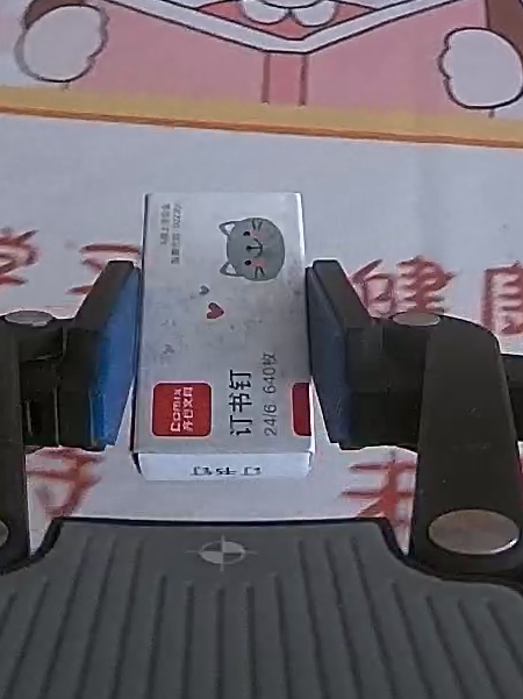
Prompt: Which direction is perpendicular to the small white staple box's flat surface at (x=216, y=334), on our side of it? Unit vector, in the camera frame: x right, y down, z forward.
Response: x=0.06, y=-0.42, z=-0.90

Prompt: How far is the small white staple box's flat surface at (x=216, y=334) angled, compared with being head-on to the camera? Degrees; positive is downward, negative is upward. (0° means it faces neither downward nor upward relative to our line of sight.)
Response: -26

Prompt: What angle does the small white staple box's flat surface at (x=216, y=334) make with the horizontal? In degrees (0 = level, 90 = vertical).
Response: 6°.

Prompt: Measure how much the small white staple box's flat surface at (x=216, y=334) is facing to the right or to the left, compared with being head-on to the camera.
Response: 1° to the right.

